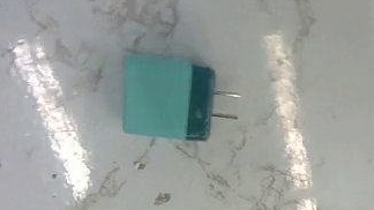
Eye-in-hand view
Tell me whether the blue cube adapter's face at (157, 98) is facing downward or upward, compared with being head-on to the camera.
Downward

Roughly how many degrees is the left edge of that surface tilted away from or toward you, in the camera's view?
Away from me by 4°

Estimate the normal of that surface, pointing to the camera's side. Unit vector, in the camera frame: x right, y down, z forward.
[-0.01, 0.15, -0.99]

